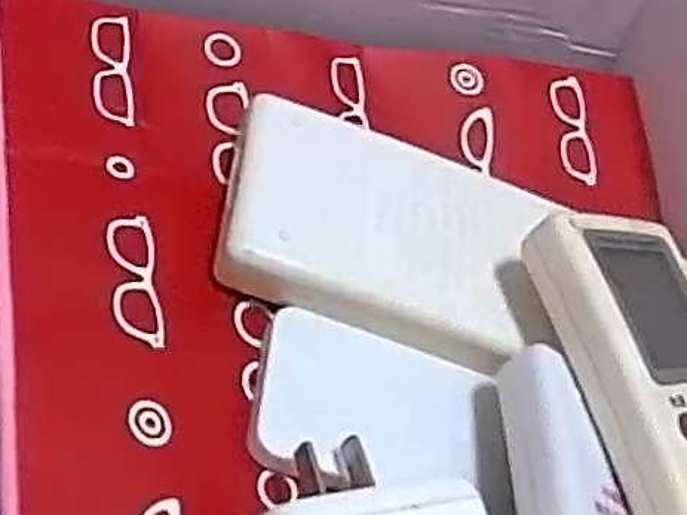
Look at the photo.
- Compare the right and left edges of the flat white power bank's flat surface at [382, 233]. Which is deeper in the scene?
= right
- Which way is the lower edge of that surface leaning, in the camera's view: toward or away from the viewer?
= toward
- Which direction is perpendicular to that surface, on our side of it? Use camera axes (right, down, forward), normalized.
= [0.33, -0.56, -0.76]
